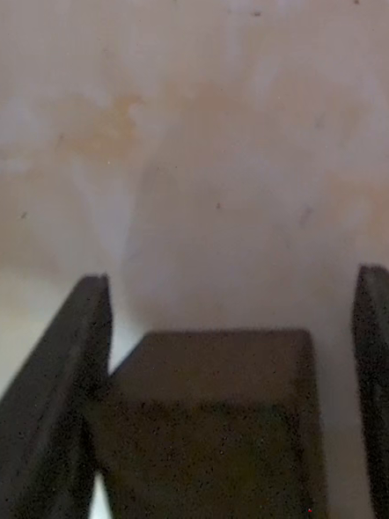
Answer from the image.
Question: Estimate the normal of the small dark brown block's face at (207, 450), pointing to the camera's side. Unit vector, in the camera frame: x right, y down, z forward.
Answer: (-0.16, 0.48, -0.86)

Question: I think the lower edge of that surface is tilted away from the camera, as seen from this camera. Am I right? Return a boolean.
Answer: true

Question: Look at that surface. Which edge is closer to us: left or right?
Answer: right

